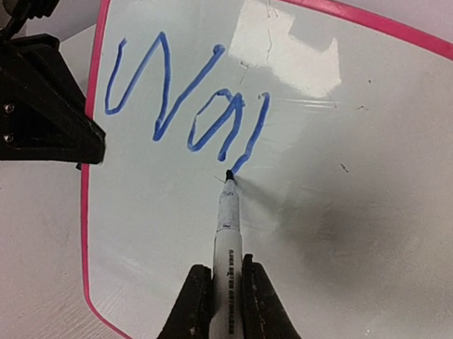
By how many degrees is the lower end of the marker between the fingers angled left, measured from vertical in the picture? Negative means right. 1
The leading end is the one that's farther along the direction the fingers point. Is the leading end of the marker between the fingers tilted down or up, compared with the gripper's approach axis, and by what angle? 9 degrees down
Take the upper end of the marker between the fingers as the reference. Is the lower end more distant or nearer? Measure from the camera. nearer
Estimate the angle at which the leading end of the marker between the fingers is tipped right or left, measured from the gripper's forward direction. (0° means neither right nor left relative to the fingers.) 1 degree right
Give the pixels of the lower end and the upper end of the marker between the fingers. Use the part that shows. (x=226, y=338) and (x=229, y=170)
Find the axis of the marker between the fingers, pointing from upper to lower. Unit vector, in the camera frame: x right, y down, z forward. [-0.02, 0.45, -0.89]
